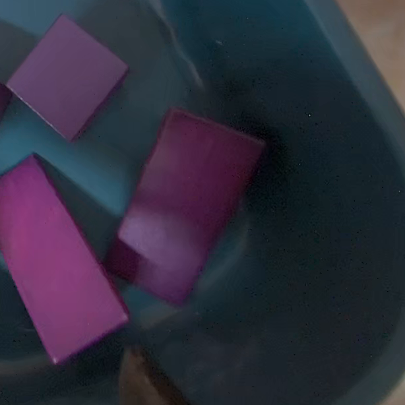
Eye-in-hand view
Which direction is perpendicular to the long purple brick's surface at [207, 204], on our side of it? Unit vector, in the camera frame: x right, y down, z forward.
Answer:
[0.12, 0.22, -0.97]
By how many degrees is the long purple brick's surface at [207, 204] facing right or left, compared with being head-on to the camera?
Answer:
7° right.
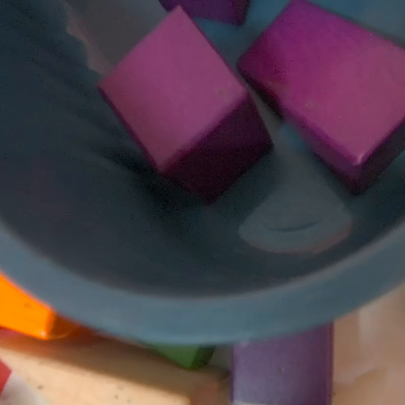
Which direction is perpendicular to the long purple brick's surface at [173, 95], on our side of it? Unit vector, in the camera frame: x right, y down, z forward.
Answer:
[-0.38, -0.23, -0.90]
